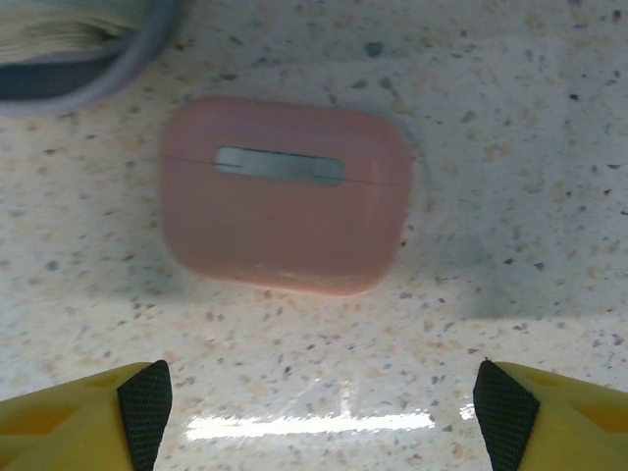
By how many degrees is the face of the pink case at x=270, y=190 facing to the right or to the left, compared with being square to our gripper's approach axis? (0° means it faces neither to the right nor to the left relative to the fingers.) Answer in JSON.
{"direction": "left", "degrees": 7}
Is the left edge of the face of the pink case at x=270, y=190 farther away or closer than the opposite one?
farther away
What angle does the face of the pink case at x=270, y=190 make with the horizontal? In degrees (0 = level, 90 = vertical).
6 degrees
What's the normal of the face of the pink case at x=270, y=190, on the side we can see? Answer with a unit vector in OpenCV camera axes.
[-0.13, 0.11, -0.98]
